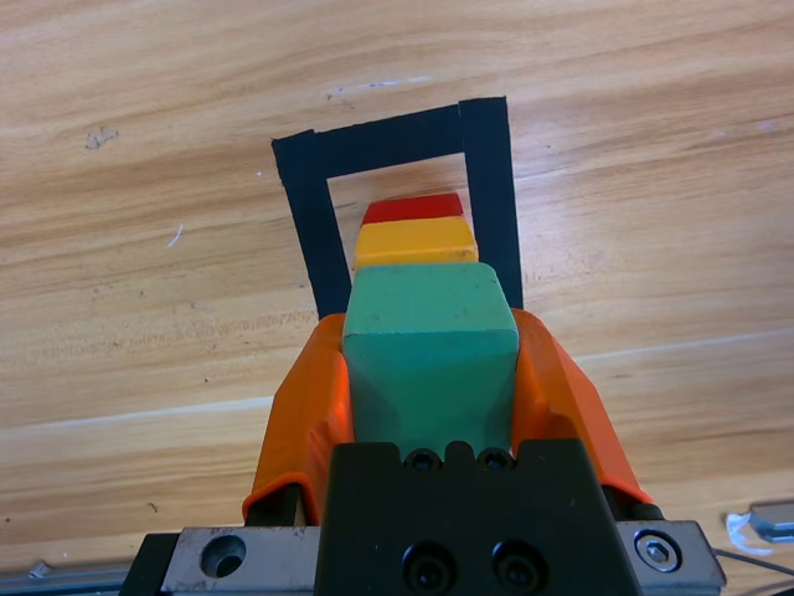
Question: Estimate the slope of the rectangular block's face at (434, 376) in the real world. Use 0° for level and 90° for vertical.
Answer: 1 degree

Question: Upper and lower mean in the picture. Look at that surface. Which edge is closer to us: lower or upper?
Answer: upper

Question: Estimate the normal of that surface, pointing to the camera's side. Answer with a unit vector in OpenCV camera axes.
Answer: [-0.05, 0.39, -0.92]

